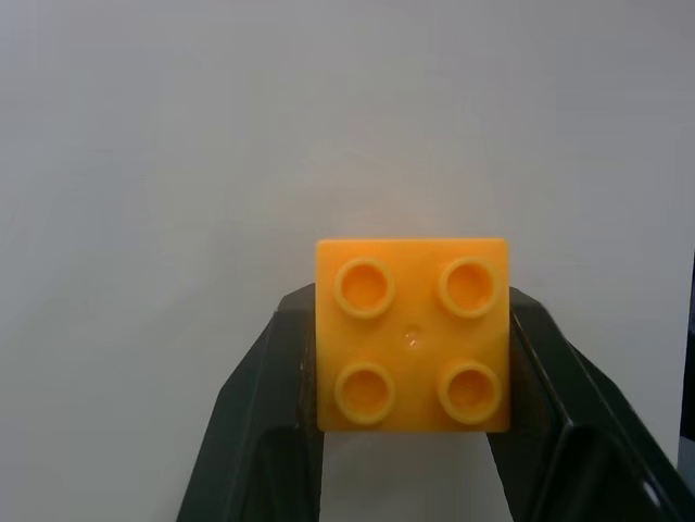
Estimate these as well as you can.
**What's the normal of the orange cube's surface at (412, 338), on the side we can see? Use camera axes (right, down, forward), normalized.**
(-0.05, -0.05, -1.00)

